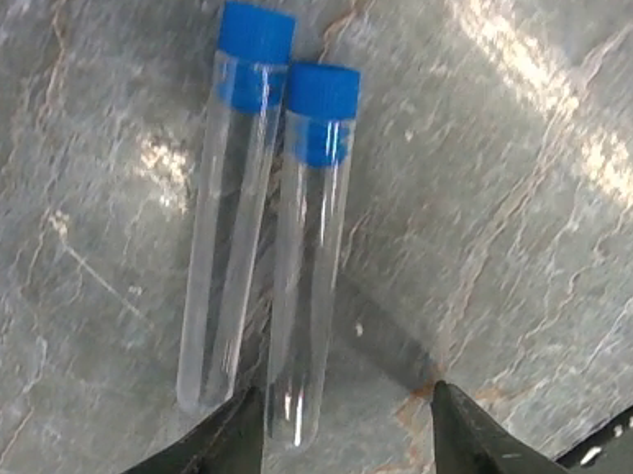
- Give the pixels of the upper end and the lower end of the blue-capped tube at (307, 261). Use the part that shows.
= (328, 65) and (287, 448)
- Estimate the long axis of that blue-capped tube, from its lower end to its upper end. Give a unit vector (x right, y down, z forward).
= x=0.11, y=-0.93, z=-0.35
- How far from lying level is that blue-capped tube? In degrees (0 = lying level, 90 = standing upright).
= 3°.
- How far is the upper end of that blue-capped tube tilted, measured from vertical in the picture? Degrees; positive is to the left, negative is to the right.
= -6
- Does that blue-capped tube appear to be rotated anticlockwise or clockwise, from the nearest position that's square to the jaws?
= Clockwise.
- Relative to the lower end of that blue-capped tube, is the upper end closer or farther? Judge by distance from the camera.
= Closer.
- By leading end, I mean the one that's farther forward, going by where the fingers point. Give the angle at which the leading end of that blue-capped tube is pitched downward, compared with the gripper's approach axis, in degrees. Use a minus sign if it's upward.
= -68
